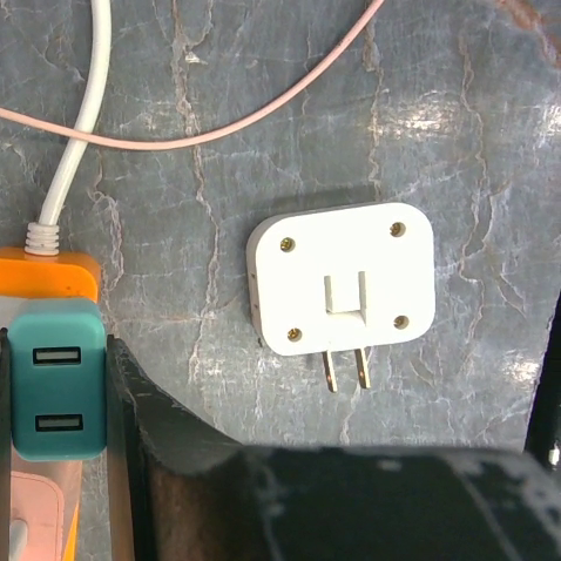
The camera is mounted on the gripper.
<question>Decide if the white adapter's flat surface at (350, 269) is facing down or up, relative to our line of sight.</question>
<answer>Down</answer>
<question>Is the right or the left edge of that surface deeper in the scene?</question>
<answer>The right edge</answer>
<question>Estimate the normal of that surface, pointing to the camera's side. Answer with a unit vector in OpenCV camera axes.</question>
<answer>(0.28, 0.21, -0.93)</answer>
